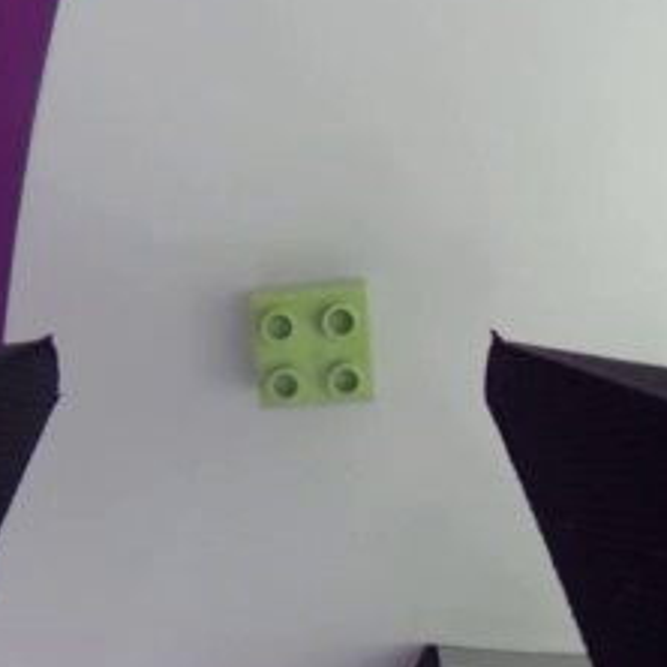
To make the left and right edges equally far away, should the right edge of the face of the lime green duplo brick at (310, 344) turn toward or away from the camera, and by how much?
turn it away from the camera by 3 degrees
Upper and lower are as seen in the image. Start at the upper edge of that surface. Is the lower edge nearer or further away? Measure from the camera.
further away
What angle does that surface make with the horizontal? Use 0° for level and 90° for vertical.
1 degree
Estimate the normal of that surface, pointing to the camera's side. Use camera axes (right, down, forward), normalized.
(-0.02, 0.21, -0.98)
